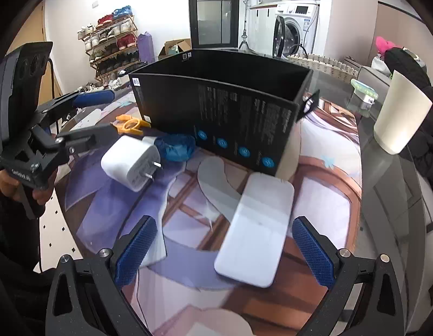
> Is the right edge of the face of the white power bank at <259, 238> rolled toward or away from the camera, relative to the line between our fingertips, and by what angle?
1 deg toward the camera
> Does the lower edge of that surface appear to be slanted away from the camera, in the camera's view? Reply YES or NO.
NO
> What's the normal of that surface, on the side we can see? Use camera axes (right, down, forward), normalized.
(-0.05, -0.64, -0.77)
